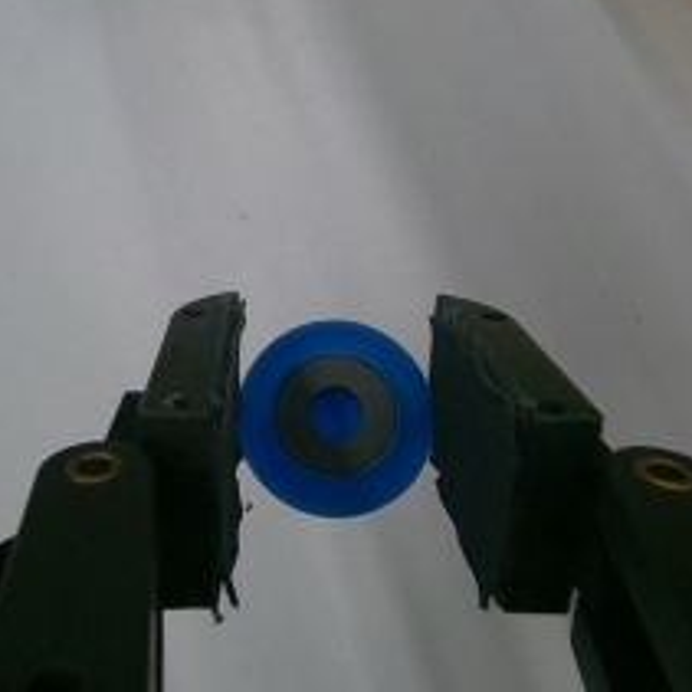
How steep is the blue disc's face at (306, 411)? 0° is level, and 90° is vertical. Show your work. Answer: Normal (right, down, forward): [-0.01, -0.11, -0.99]
Up: [0.05, -0.31, -0.95]
Result: 12°
